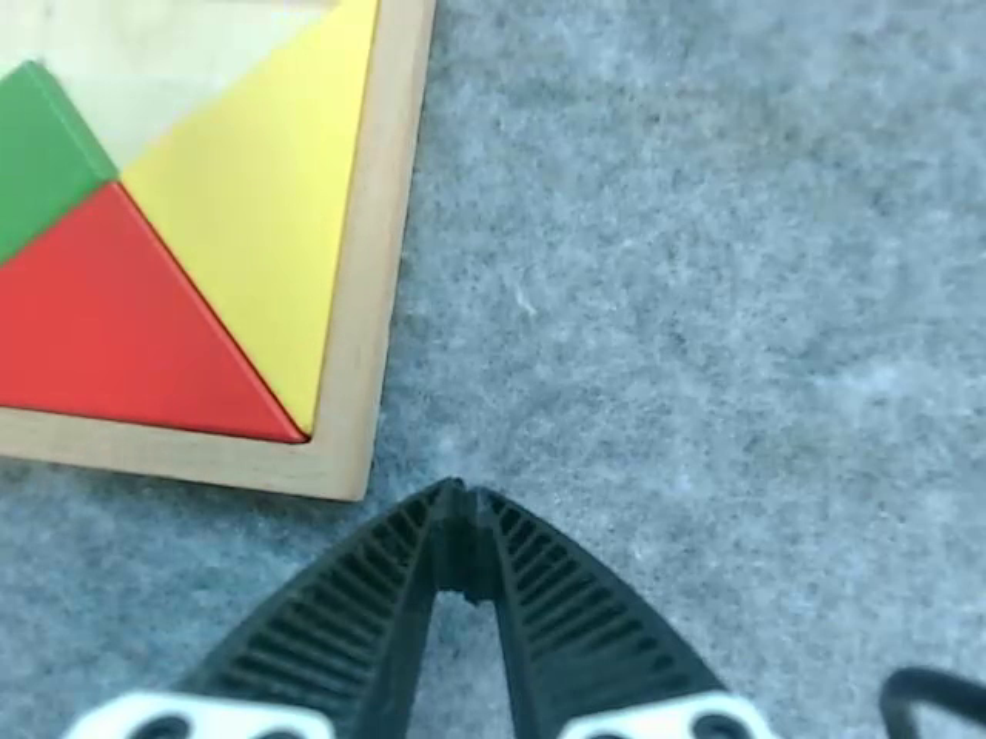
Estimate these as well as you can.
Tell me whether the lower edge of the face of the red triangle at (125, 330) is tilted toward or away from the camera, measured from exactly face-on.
Toward the camera.
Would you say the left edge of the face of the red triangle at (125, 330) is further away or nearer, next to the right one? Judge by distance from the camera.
Further away.
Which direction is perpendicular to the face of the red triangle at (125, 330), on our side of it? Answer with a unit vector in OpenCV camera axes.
x=-0.11, y=-0.13, z=-0.99
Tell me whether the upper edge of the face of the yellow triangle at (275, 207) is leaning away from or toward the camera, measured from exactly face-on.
Away from the camera.
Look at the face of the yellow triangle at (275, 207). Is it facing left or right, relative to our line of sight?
Left.
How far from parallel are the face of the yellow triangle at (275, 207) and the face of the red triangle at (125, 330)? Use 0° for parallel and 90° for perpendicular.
1°.
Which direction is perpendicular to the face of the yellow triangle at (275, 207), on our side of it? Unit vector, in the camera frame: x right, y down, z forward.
x=-0.09, y=-0.13, z=-0.99
